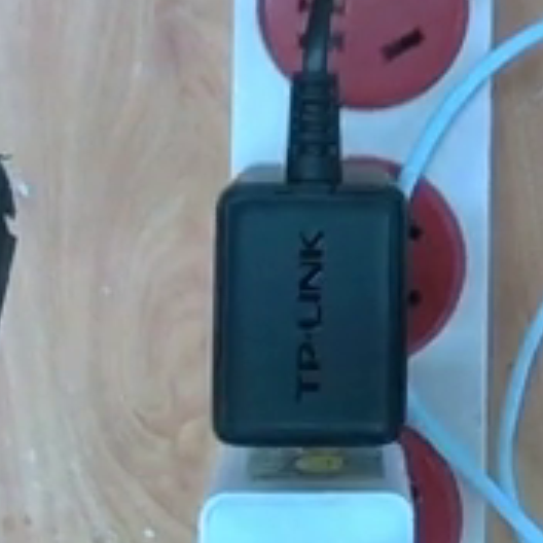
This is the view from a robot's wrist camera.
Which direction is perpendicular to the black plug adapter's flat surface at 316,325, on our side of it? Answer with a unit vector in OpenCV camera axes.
(-0.08, 0.12, -0.99)
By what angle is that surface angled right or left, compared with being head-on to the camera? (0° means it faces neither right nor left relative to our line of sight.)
3° left
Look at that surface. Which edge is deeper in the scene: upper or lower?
Lower
